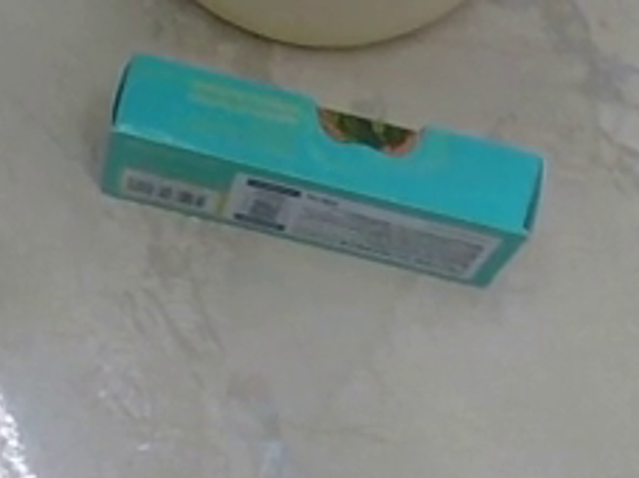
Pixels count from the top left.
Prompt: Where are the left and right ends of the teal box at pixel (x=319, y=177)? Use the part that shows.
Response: (x=112, y=119) and (x=528, y=236)

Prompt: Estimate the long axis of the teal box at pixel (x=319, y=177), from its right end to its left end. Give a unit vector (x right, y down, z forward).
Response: (-0.95, -0.28, -0.15)

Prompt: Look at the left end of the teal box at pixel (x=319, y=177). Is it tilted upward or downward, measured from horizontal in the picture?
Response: up

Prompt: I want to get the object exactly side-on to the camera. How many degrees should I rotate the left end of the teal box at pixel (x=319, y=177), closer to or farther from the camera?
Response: turn it farther from the camera by 8°

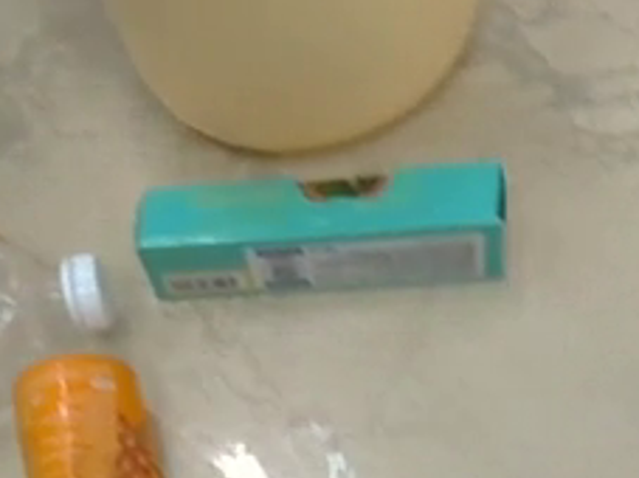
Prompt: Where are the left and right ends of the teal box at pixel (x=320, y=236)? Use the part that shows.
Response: (x=138, y=245) and (x=505, y=228)

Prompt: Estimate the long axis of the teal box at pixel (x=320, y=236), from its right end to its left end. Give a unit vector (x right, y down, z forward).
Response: (-0.99, 0.04, 0.11)

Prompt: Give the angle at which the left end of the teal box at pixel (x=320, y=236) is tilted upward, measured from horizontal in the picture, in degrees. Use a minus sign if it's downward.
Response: -3

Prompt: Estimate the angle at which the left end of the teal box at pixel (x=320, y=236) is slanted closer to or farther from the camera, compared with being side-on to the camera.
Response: farther by 6°

